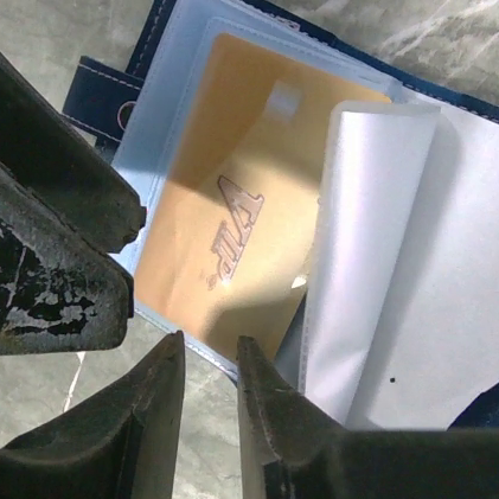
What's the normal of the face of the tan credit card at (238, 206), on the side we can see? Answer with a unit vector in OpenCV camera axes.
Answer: x=-0.36, y=0.10, z=-0.93
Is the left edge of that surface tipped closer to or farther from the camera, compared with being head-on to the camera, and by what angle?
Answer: 22 deg farther
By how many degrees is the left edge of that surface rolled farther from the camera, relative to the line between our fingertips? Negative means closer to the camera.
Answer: 23
